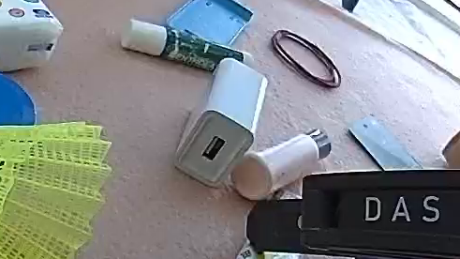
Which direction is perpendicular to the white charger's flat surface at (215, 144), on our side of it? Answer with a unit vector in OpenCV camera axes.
[-0.16, 0.52, -0.84]
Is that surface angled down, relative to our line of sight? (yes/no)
Yes.
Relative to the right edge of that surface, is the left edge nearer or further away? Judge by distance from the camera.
Further away.
